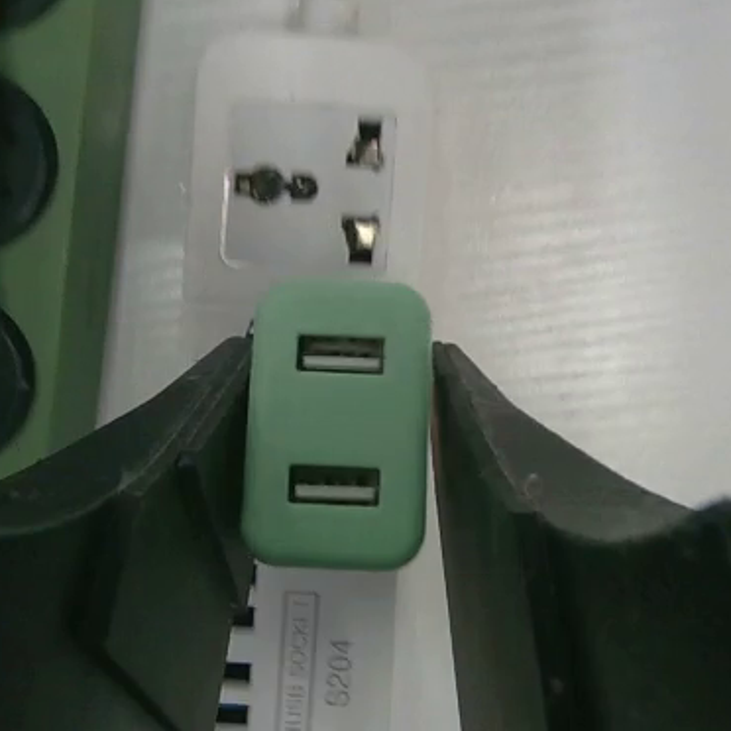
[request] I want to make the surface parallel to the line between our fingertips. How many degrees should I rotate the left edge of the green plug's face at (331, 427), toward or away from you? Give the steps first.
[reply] Normal (right, down, forward): [0.02, -0.08, -1.00]
Line between the fingertips: [1.00, 0.01, -0.02]
Result: turn it 2 degrees away from me
